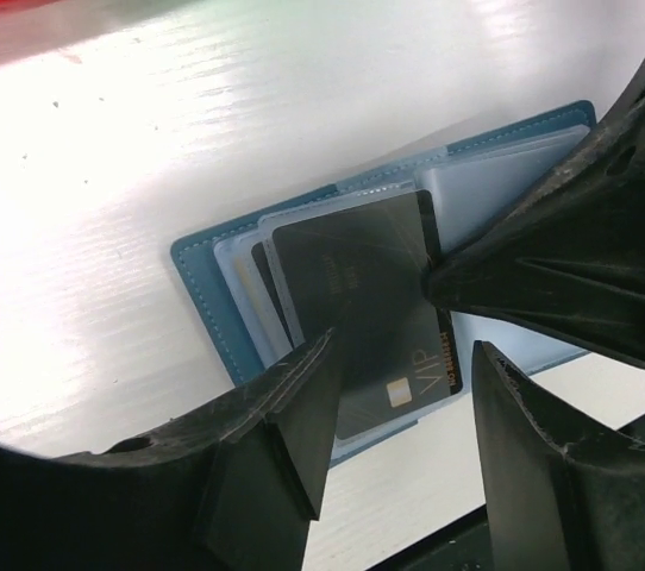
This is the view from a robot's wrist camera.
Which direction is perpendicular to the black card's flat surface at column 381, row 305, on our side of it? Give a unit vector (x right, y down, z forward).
(0.15, 0.27, -0.95)
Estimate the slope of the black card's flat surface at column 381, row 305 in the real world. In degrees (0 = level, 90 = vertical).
6 degrees
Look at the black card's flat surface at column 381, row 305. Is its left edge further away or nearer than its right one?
Nearer
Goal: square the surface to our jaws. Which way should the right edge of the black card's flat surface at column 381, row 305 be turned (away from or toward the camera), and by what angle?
Turn it toward the camera by 20 degrees
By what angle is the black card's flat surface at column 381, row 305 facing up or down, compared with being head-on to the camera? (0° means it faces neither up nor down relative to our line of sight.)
Down by 18 degrees
